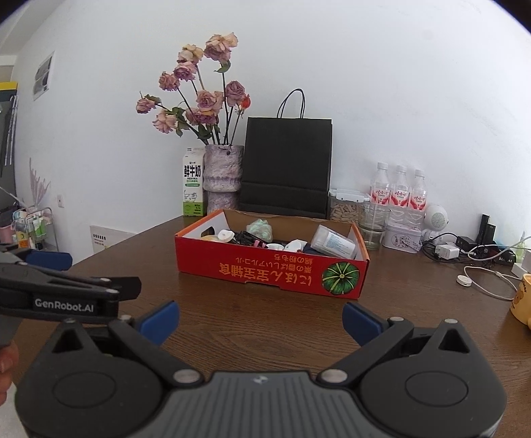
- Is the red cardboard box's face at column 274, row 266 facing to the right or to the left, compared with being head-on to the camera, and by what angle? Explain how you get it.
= Normal (right, down, forward): [-0.22, 0.29, -0.93]
Result: Left by 12°.
